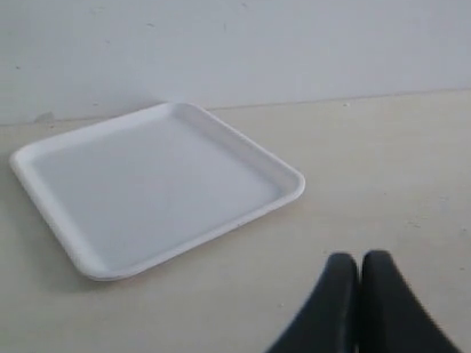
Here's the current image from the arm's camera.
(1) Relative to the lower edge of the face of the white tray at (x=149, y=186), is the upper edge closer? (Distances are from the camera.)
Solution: No
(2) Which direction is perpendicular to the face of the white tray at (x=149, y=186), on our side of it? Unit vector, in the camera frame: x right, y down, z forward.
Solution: (-0.10, -0.85, -0.51)
